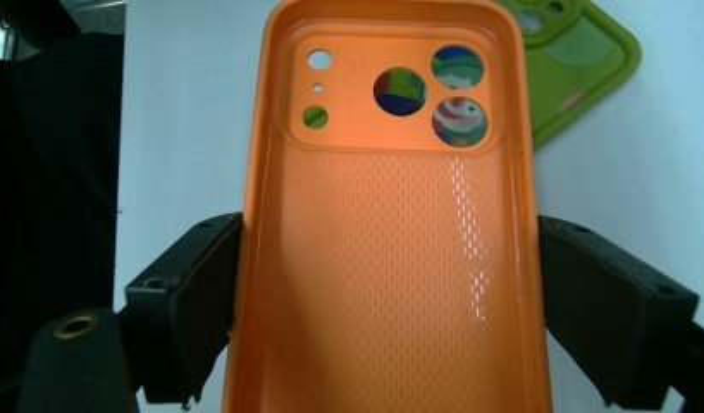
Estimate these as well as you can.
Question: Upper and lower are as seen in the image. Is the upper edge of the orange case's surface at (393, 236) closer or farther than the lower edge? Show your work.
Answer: Normal (right, down, forward): x=0.01, y=-0.29, z=-0.96
Result: Farther

